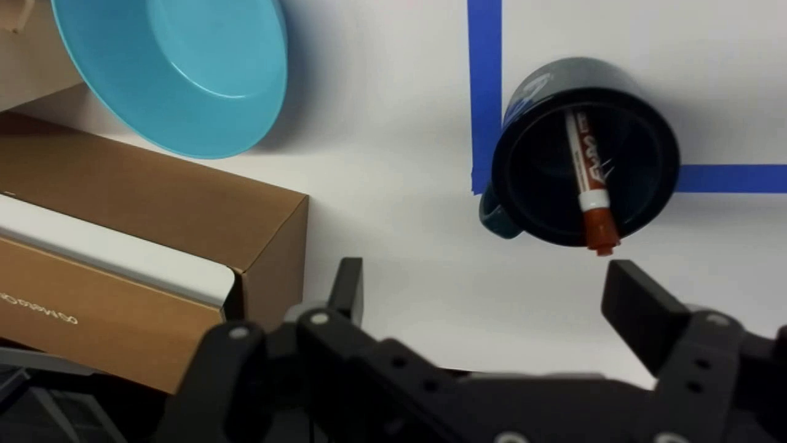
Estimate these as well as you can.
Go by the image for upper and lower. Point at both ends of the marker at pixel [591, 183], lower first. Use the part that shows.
[606, 256] and [575, 110]
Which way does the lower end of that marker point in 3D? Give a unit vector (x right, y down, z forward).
[0.08, 0.96, -0.28]
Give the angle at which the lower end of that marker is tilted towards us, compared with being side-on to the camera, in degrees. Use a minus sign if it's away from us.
18
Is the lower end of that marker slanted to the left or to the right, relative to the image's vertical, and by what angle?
right by 12°
